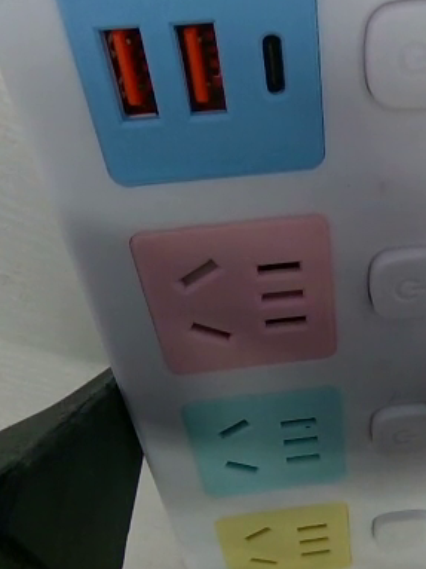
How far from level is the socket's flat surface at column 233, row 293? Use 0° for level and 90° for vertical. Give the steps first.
Normal (right, down, forward): (-0.08, 0.57, -0.82)
Up: (-0.07, 0.59, -0.80)
Result: 1 degree
